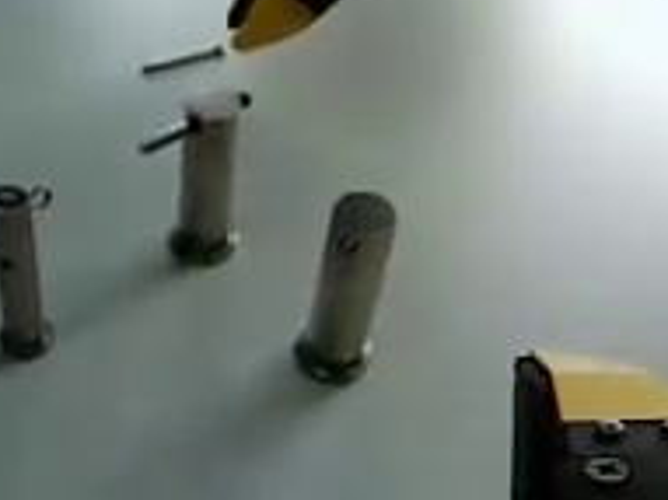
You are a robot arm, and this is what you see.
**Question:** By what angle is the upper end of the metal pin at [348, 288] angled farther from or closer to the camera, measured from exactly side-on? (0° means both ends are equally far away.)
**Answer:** closer by 42 deg

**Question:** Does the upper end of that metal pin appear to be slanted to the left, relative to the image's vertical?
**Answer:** no

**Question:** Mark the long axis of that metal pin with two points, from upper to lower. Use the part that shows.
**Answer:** [369, 193] and [324, 383]

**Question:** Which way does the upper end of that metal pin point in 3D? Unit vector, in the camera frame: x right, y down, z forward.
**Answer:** [0.14, -0.77, -0.62]

